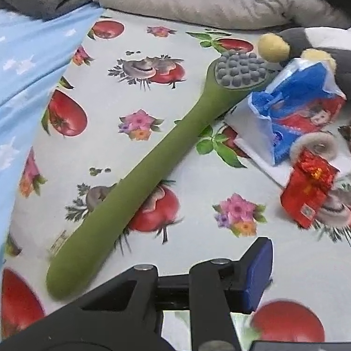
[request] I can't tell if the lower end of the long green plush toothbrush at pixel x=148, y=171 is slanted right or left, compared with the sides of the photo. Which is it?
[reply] Left
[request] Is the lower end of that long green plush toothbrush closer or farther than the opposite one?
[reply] Closer
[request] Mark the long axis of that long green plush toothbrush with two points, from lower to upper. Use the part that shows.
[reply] x=54, y=299 and x=259, y=54
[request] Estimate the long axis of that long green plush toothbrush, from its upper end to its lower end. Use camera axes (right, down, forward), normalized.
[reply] x=-0.51, y=0.63, z=-0.58
